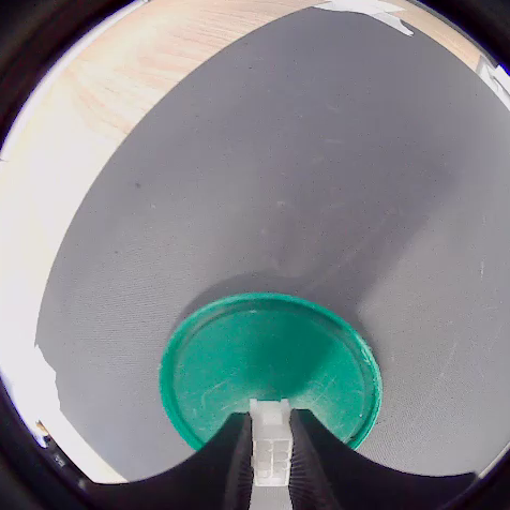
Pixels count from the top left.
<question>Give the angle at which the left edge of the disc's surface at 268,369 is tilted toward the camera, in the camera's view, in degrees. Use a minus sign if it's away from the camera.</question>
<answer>-7</answer>
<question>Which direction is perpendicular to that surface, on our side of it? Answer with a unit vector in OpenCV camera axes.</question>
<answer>x=-0.16, y=-0.04, z=-0.99</answer>
